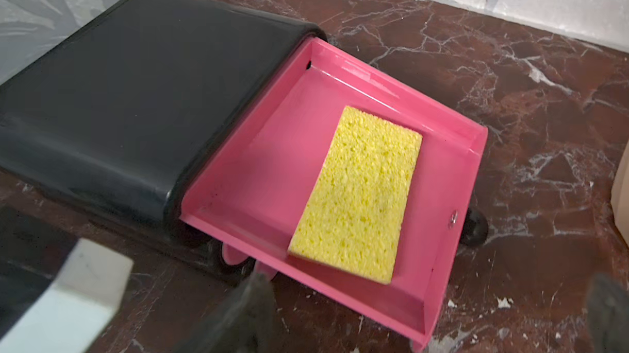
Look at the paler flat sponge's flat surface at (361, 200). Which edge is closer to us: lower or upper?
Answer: lower
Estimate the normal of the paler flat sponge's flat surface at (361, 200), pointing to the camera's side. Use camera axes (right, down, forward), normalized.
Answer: (0.05, -0.35, -0.93)
